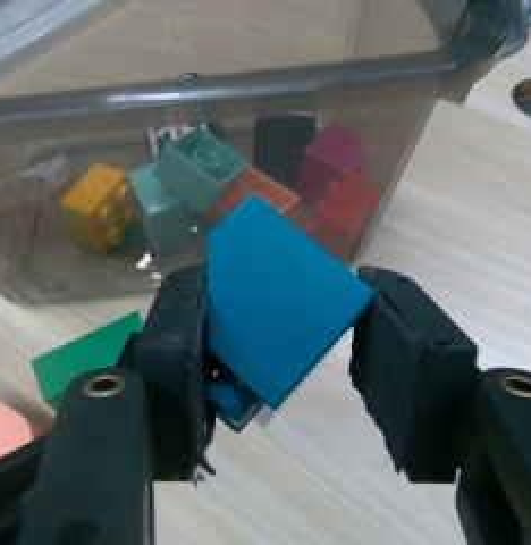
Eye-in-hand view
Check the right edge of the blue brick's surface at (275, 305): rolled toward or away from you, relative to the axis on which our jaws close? toward me
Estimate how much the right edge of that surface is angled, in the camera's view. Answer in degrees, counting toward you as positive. 5
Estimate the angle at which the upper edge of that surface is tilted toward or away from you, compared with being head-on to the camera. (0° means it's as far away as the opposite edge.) 8° away from me
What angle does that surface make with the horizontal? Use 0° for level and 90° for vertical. 23°
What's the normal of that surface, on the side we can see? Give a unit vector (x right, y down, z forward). x=-0.10, y=-0.21, z=-0.97
